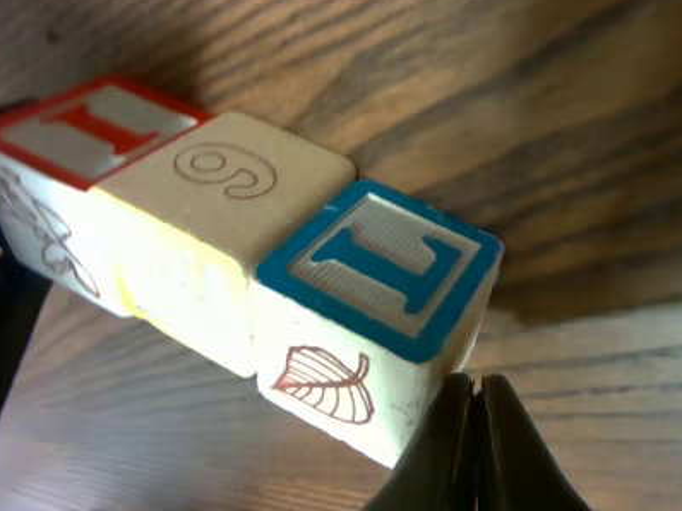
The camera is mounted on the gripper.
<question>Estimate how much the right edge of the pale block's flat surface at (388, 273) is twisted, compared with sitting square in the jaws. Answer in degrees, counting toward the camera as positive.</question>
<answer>-10</answer>
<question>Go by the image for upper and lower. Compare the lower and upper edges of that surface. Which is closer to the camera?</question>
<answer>The lower edge</answer>
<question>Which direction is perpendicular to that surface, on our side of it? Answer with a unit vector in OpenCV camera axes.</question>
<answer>x=0.01, y=-0.65, z=-0.76</answer>
